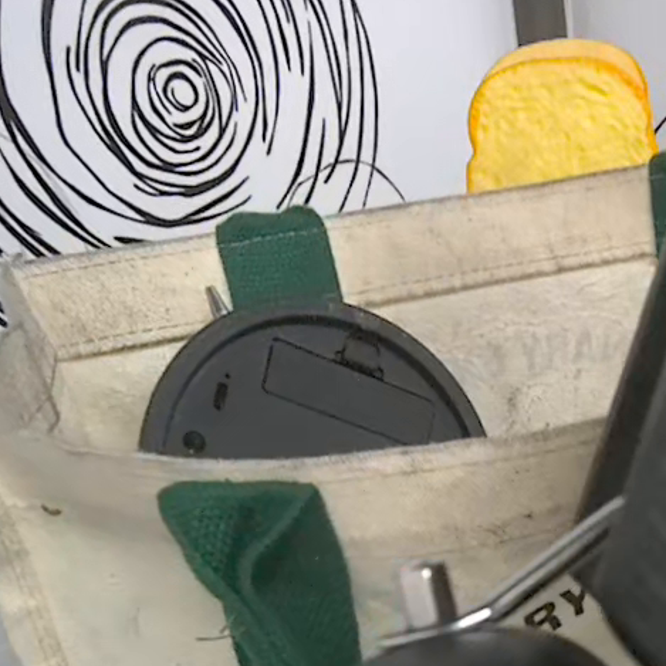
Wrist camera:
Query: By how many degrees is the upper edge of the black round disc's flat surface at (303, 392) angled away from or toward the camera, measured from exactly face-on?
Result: away by 19°
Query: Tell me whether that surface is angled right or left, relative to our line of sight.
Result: right
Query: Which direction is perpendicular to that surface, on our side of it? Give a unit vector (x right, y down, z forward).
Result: (0.35, -0.35, -0.87)
